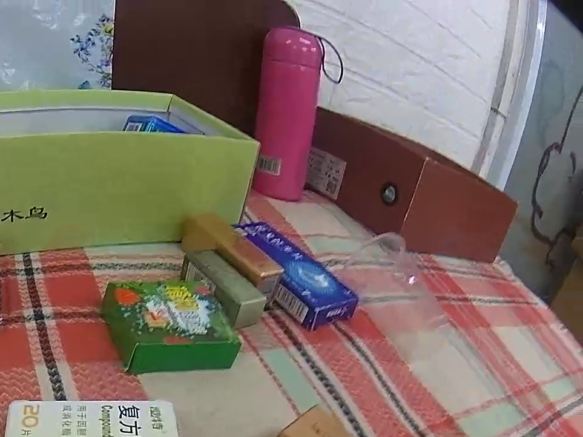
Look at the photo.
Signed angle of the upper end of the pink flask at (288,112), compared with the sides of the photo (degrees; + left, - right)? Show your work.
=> Ends: upper (296,26); lower (276,198)
Result: -7
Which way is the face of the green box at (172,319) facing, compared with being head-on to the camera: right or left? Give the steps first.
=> Normal (right, down, forward): [0.33, -0.89, -0.30]
Result: Right.
